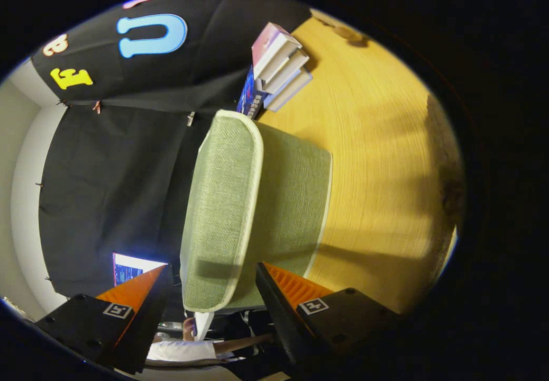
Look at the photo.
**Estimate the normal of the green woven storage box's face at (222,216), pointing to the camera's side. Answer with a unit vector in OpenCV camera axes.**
[0.41, -0.01, -0.91]

